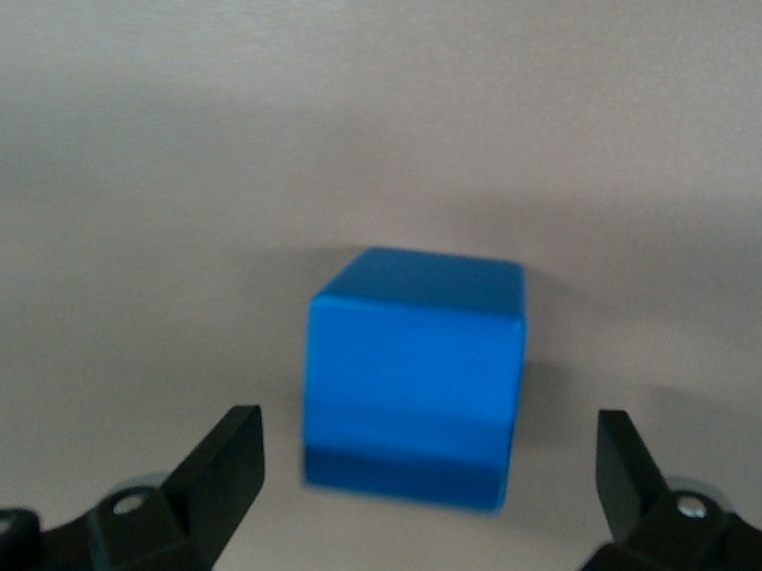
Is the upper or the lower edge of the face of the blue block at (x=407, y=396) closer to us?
The upper edge

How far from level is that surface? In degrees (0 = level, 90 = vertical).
2°

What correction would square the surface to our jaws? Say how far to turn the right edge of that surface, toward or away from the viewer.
Turn it away from the viewer by 3°

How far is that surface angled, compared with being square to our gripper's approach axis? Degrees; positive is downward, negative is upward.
2

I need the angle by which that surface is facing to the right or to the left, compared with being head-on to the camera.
To the left by 10°

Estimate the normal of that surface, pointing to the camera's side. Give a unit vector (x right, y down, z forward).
[-0.20, 0.27, -0.94]

